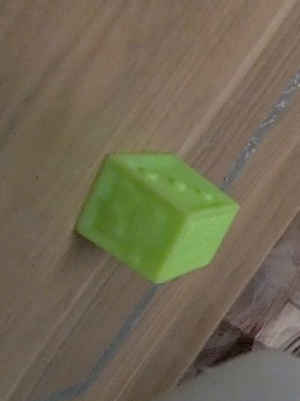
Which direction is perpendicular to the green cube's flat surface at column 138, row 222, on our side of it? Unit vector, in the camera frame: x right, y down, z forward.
x=-0.59, y=0.09, z=-0.80
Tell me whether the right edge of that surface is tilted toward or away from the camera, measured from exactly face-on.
toward the camera
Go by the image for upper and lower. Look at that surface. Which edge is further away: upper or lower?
the lower edge
